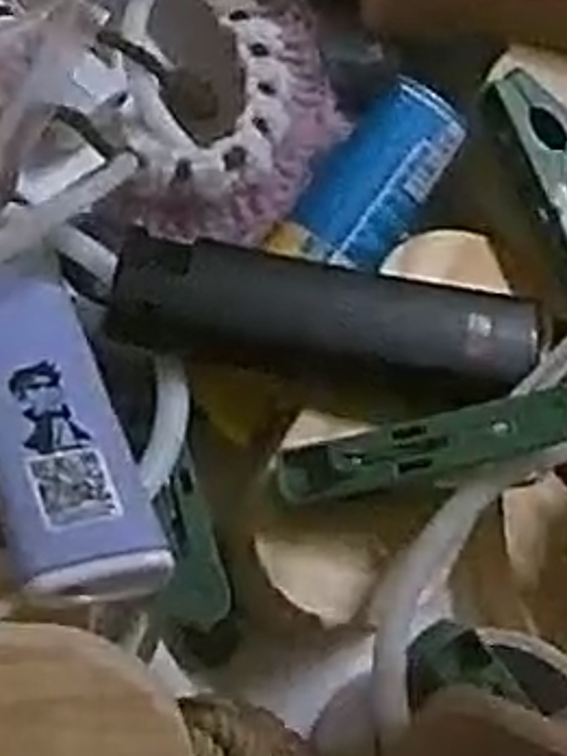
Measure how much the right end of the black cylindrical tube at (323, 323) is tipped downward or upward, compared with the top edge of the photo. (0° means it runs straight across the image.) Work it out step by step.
Ends: right (545, 356); left (101, 280)
Result: 10 deg downward.
